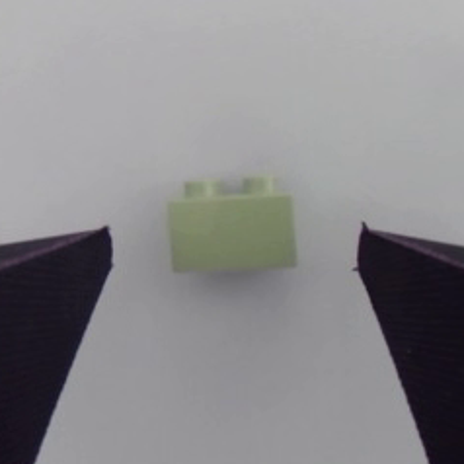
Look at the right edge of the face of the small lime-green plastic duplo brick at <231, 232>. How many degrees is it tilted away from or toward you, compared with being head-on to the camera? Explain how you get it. Normal (right, down, forward): [-0.07, 0.16, -0.98]
Result: 4° toward me.
